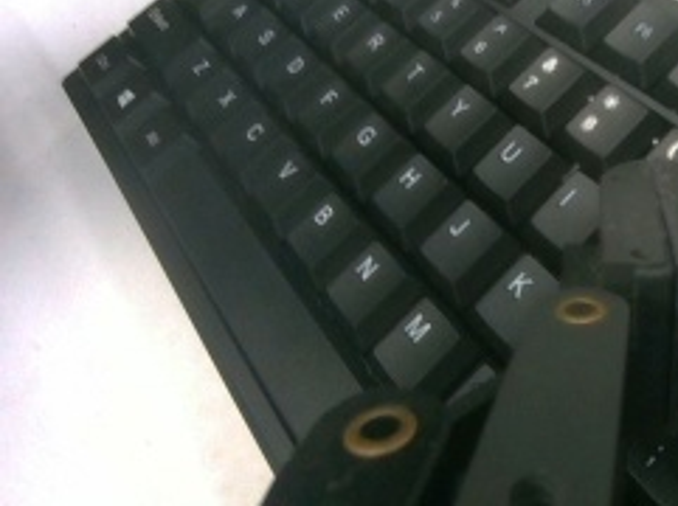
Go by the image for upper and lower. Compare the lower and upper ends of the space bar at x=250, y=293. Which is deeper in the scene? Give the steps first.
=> Ends: lower x=332, y=413; upper x=164, y=166
Axis, upper to lower (right, down, forward): x=0.47, y=0.58, z=-0.67
Result: upper
